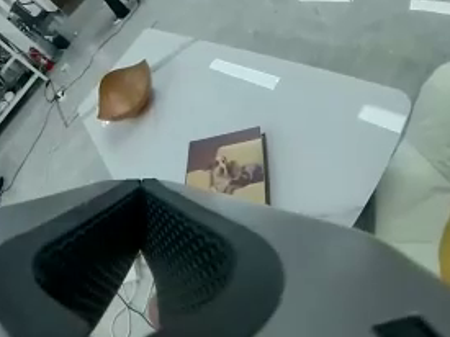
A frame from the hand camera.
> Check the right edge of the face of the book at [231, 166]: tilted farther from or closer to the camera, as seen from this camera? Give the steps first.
Normal (right, down, forward): x=-0.43, y=-0.31, z=-0.84
Result: Closer to the camera.
